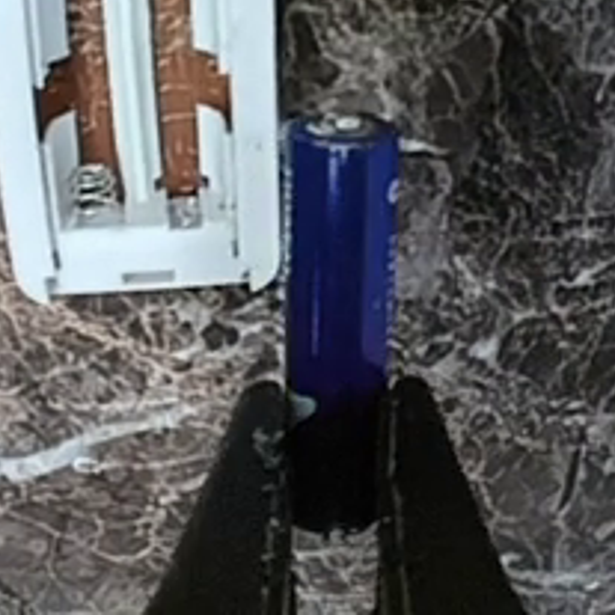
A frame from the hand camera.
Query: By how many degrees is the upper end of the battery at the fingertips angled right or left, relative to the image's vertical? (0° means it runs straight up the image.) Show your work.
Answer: Ends: upper x=342, y=117; lower x=335, y=530
Result: 1 degree right
